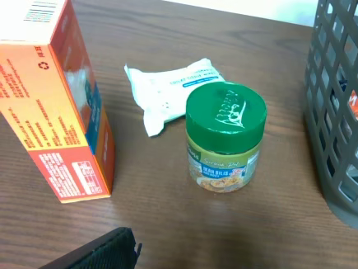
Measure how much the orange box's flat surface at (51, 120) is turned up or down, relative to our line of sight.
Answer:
43 deg down.
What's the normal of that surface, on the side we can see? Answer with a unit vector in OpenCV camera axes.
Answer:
[0.10, 0.70, -0.71]
